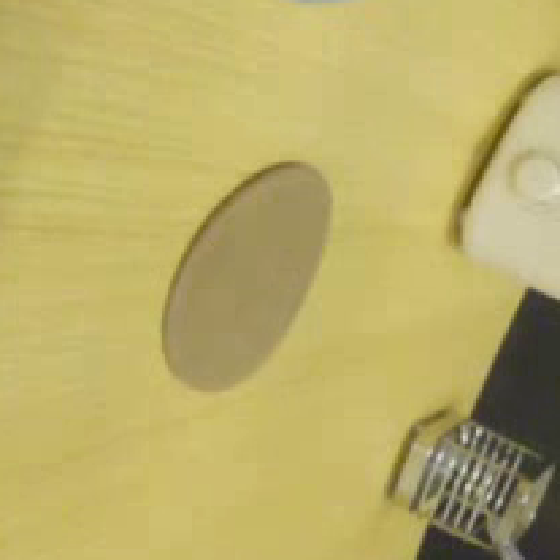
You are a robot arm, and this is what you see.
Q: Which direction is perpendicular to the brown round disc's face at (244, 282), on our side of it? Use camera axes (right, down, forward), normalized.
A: x=0.77, y=0.42, z=-0.47
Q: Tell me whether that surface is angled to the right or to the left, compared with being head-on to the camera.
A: Right
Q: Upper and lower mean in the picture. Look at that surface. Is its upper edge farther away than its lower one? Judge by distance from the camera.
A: Nope
